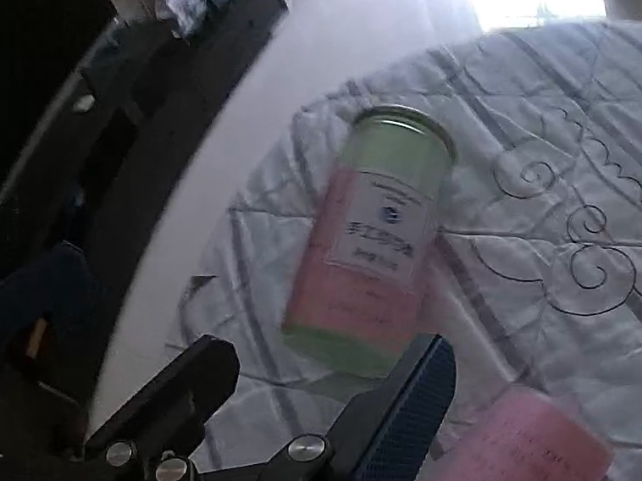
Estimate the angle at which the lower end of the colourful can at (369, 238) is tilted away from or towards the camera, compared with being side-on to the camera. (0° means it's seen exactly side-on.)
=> Towards by 26°.
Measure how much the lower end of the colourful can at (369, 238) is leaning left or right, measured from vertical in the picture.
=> Left by 15°.
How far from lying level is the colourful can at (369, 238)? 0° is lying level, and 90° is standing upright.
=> 2°.
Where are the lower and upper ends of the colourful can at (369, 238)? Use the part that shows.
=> (340, 370) and (409, 108)
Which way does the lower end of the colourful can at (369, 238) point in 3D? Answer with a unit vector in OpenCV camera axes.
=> (-0.29, 0.88, -0.38)
